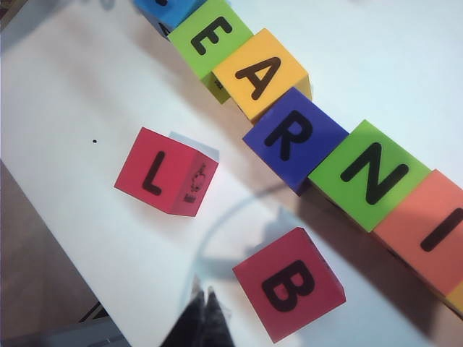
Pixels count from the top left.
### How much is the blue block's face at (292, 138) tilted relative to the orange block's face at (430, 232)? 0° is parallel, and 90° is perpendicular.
1°

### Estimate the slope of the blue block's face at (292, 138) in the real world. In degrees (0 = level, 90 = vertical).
1°

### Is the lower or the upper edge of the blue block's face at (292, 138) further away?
upper

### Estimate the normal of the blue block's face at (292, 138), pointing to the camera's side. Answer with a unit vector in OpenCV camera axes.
[-0.27, -0.16, -0.95]

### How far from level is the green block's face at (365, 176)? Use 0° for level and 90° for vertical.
3°

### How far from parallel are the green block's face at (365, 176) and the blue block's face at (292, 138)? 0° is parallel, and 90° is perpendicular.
2°

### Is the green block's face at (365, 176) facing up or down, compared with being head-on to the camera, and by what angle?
up by 8°

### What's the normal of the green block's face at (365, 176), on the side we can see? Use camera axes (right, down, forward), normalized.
[-0.24, -0.15, -0.96]

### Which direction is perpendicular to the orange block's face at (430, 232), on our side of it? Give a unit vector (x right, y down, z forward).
[-0.29, -0.16, -0.94]

